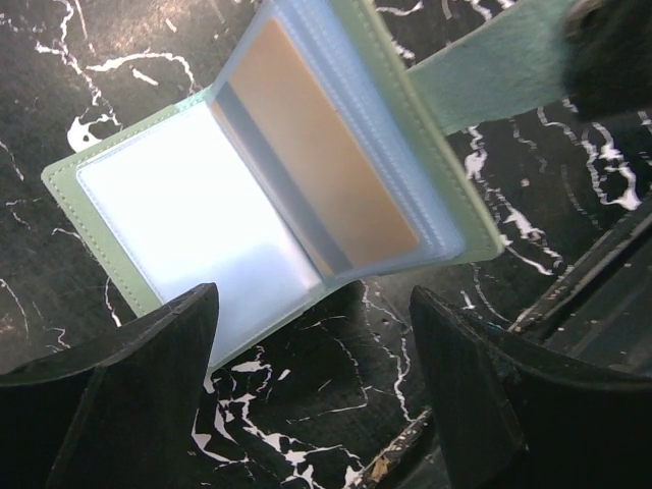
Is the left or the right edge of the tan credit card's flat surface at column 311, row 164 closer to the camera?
right
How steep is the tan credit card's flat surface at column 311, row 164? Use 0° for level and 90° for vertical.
62°
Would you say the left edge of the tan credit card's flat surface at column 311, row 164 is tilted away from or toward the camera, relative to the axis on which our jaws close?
away
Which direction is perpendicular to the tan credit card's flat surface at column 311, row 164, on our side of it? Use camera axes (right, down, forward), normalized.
x=-0.62, y=0.50, z=-0.60
